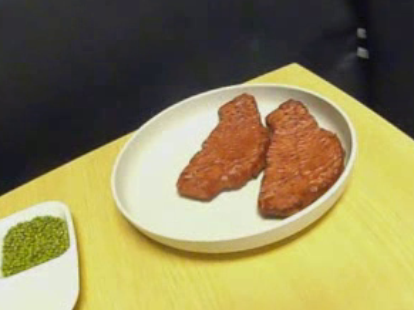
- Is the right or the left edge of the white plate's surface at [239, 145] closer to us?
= the right edge
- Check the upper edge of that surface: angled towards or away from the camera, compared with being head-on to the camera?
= away from the camera
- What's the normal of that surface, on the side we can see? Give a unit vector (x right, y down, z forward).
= (-0.37, -0.71, -0.60)
